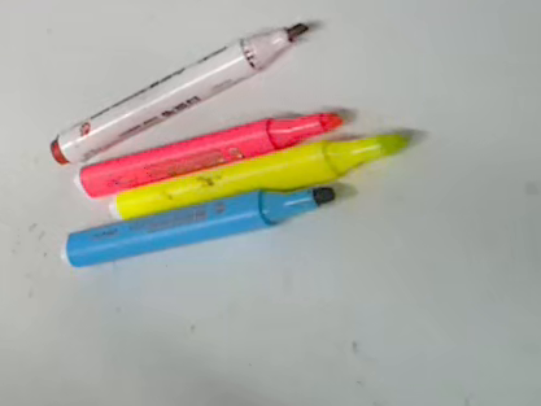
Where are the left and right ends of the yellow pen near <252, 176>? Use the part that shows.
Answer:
<114, 206> and <408, 142>
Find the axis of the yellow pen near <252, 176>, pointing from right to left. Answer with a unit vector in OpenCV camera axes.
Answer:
(-0.91, 0.21, 0.36)
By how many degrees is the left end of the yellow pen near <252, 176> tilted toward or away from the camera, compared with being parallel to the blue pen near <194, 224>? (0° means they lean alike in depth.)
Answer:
2° toward
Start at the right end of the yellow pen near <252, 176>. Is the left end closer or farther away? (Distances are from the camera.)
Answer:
farther away
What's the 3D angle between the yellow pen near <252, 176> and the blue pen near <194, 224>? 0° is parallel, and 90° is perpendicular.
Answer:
2°
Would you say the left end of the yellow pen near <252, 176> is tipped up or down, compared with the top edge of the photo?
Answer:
down
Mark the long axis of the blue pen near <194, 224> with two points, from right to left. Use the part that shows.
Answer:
<336, 194> and <65, 252>
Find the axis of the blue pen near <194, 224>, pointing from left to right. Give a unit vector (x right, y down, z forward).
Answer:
(0.89, -0.23, -0.39)
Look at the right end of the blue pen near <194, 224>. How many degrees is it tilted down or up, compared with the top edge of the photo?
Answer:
12° up
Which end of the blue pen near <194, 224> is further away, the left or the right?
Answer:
left
